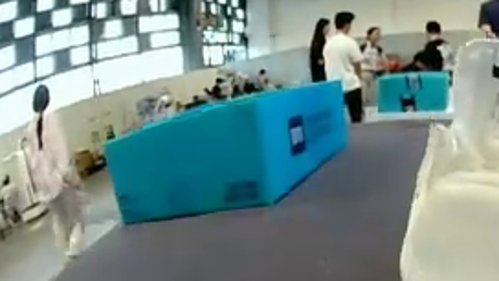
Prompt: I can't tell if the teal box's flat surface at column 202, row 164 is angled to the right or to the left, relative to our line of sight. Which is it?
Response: Left

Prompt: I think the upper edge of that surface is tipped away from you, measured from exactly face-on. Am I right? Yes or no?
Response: No

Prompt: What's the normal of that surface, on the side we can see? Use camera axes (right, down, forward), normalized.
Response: [-0.47, 0.22, -0.86]

